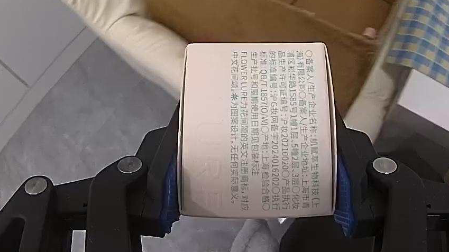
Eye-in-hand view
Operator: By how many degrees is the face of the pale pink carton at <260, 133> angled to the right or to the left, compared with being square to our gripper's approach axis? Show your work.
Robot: Normal (right, down, forward): (-0.13, -0.11, -0.98)
Fingers: (0.07, -0.55, 0.83)
Result: 5° to the left
